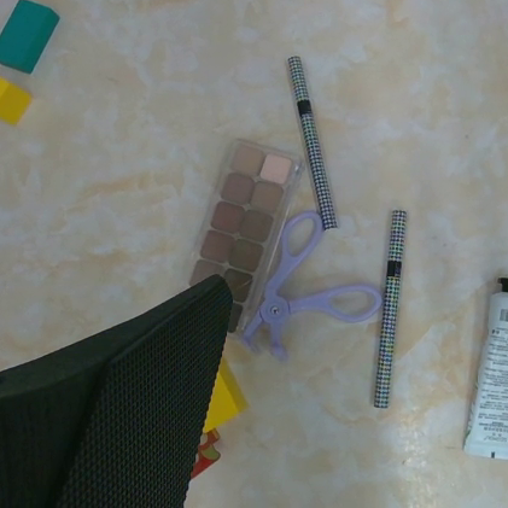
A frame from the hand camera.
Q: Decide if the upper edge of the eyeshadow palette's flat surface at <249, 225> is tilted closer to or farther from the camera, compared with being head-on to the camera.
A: farther
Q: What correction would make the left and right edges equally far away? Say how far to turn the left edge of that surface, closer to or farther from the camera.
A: turn it 16 degrees closer to the camera
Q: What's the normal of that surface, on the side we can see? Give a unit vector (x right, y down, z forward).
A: x=-0.26, y=-0.16, z=-0.95
